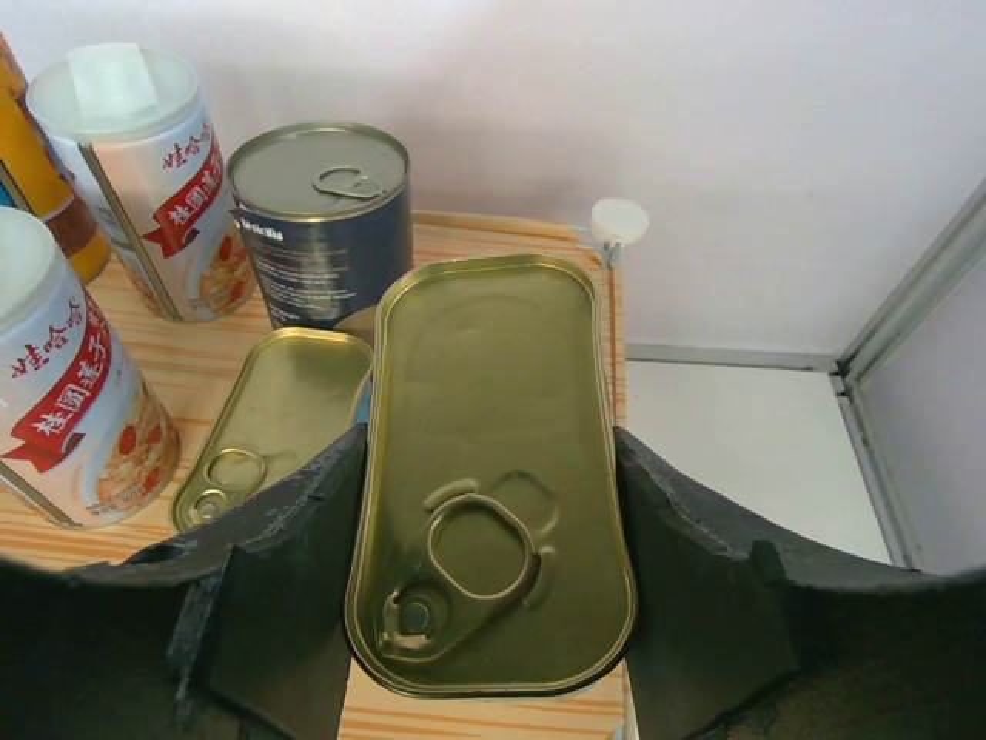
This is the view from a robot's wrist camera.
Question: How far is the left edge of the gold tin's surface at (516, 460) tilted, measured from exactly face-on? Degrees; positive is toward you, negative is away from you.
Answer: -5

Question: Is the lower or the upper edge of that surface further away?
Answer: upper

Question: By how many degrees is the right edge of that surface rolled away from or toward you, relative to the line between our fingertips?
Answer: toward by 7 deg

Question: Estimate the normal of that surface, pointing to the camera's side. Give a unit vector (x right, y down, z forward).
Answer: (-0.11, -0.54, -0.83)

